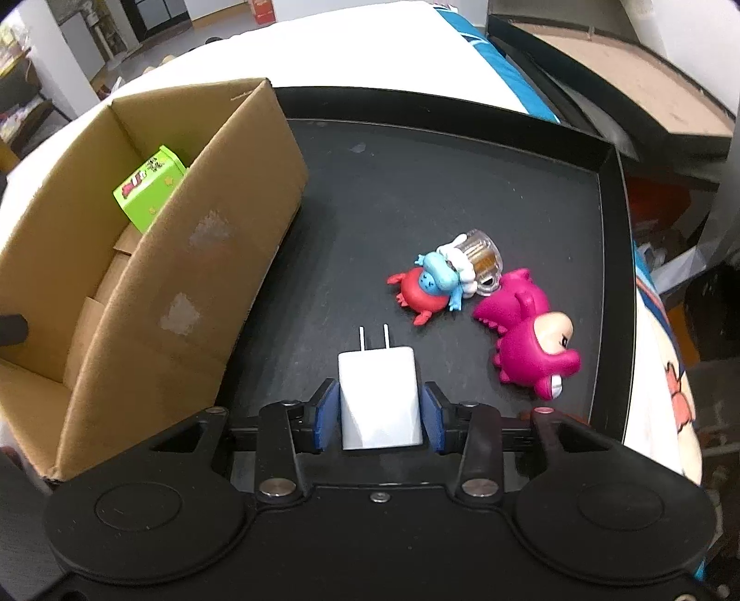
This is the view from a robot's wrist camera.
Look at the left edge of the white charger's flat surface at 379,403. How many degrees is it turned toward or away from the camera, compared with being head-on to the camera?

2 degrees away from the camera

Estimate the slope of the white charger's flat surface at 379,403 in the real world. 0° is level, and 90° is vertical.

6 degrees

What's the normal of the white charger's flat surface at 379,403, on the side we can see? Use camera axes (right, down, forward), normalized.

(-0.07, -0.33, -0.94)

